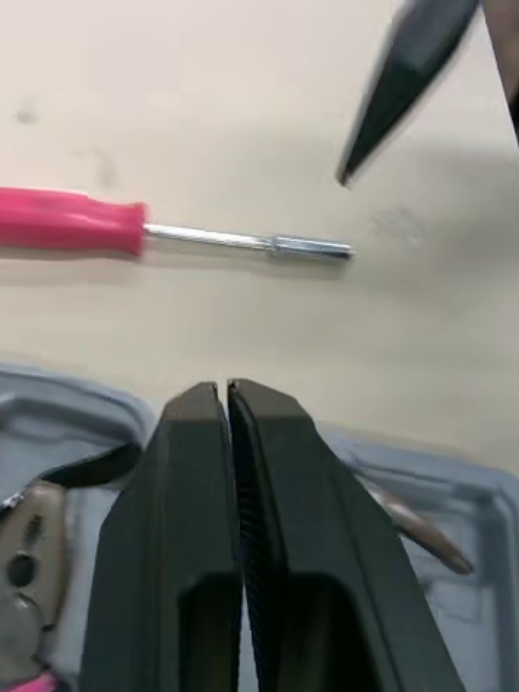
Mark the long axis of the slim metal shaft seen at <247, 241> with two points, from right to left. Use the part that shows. <353, 253> and <145, 230>
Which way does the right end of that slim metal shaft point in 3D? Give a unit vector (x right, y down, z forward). (0.99, 0.11, 0.13)
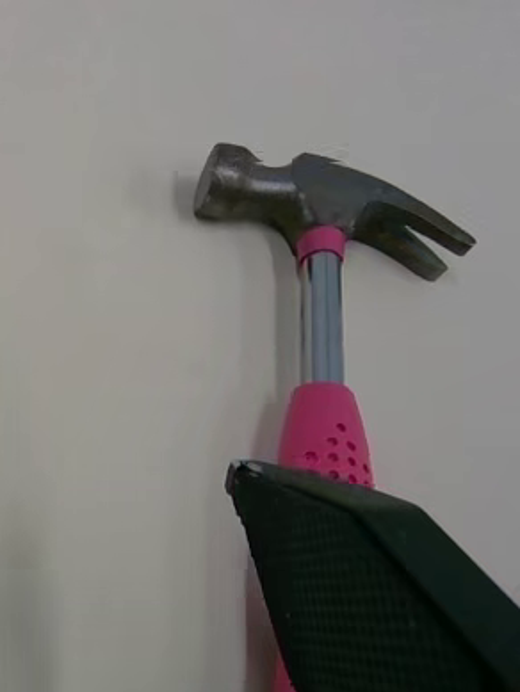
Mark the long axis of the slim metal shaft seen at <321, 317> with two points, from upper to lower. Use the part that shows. <321, 252> and <322, 382>
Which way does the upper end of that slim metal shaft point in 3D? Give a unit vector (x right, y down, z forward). (0.02, -0.78, 0.62)
